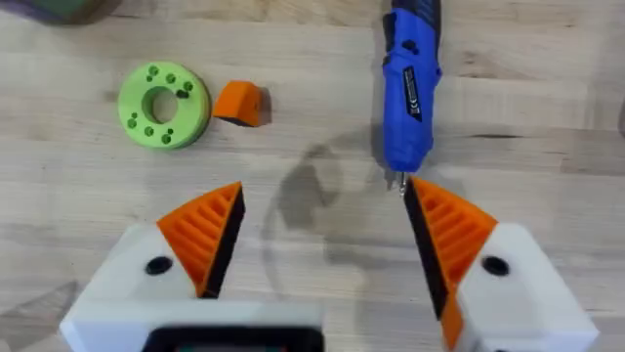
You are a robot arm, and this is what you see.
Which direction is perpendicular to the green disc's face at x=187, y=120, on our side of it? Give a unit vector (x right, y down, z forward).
(-0.06, 0.05, -1.00)

